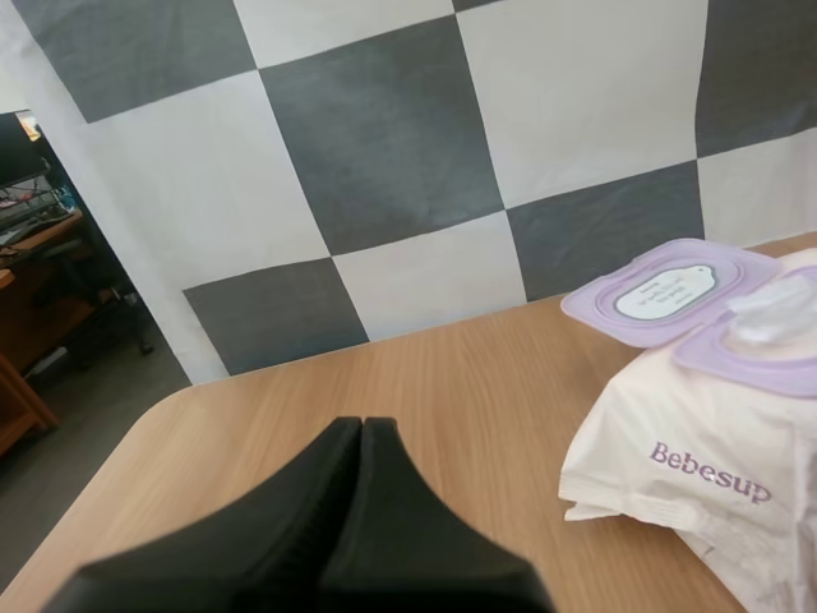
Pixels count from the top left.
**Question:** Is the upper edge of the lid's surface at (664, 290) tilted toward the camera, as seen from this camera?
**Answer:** nope

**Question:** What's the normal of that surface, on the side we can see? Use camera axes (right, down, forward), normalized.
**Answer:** x=-0.26, y=-0.84, z=-0.47

